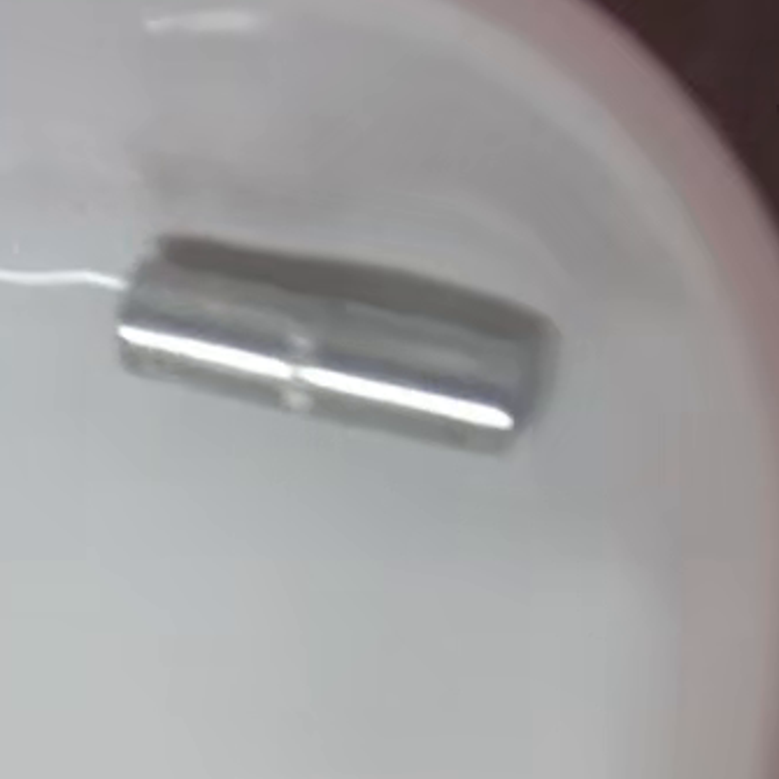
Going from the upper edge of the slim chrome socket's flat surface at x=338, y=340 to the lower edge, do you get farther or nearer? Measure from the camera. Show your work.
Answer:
Normal (right, down, forward): x=-0.17, y=0.16, z=-0.97
Result: Farther.
